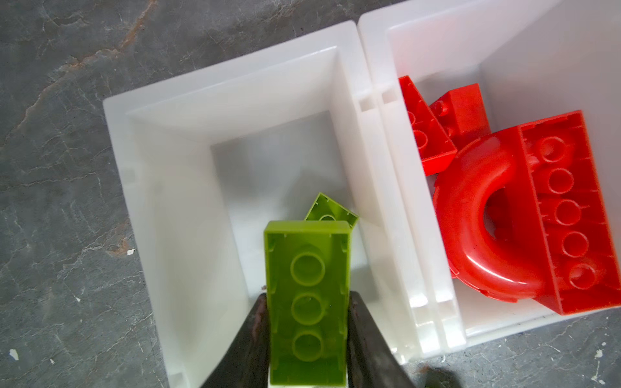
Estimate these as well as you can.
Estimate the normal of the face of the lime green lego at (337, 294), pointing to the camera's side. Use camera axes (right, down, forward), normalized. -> (-0.02, 0.14, -0.99)
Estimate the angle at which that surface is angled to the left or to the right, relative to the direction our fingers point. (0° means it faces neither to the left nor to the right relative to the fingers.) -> 2 degrees left
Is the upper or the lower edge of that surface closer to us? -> upper
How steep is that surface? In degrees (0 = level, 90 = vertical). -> 7 degrees
